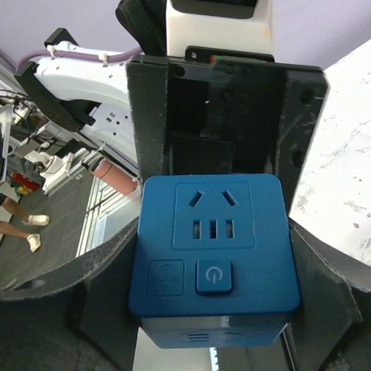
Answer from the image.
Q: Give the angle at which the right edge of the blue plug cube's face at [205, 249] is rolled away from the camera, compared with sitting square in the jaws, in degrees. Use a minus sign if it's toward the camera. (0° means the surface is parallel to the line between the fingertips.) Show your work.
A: Normal (right, down, forward): [-0.08, -0.58, -0.81]
Line between the fingertips: [0.99, -0.01, -0.10]
Result: 0
